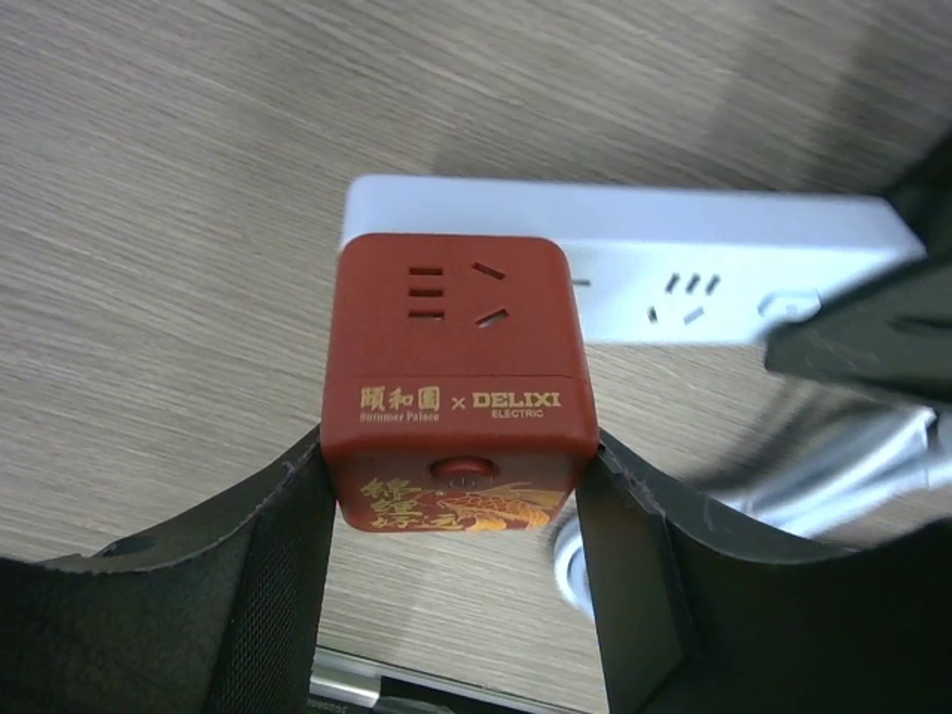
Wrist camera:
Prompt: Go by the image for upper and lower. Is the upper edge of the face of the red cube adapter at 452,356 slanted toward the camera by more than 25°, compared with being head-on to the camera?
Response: Nope.

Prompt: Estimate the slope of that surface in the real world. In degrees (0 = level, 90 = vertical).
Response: 51°.

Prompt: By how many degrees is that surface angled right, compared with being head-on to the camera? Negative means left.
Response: 3

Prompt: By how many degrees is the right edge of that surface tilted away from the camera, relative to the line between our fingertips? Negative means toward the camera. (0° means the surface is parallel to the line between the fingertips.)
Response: 4

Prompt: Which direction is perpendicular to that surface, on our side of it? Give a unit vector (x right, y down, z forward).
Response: x=0.08, y=-0.55, z=-0.83

